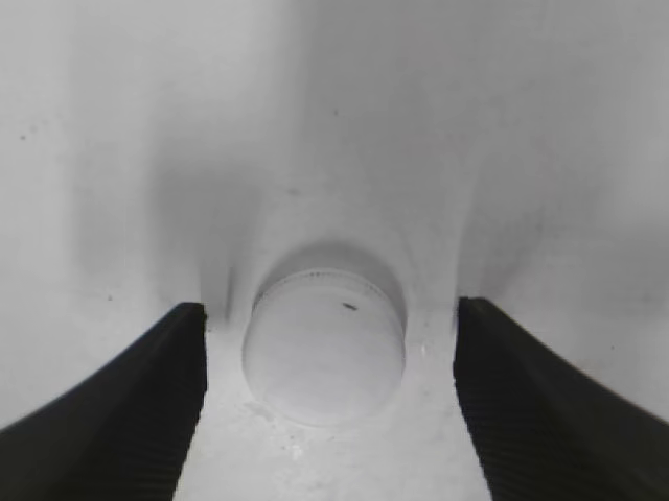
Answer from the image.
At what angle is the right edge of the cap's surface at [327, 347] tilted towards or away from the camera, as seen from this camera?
4 degrees towards the camera

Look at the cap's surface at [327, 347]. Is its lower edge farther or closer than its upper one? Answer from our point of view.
farther

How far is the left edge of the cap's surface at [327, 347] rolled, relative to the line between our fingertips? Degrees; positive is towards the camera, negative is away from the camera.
-4

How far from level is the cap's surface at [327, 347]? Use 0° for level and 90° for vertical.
1 degree

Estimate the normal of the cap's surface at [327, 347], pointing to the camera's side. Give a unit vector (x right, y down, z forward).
[-0.05, 0.36, -0.93]

